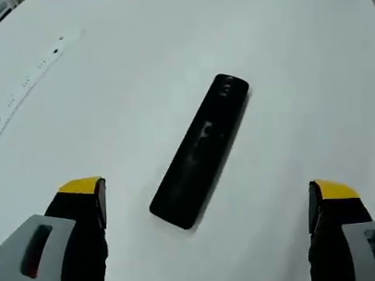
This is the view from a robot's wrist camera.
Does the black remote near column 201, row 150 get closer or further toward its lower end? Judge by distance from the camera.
Closer.
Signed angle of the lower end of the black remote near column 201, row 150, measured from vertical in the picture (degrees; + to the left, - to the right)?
23
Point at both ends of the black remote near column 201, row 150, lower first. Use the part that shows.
column 169, row 222 and column 232, row 75
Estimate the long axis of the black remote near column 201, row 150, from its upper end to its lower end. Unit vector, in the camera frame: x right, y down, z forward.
(-0.40, 0.87, -0.29)
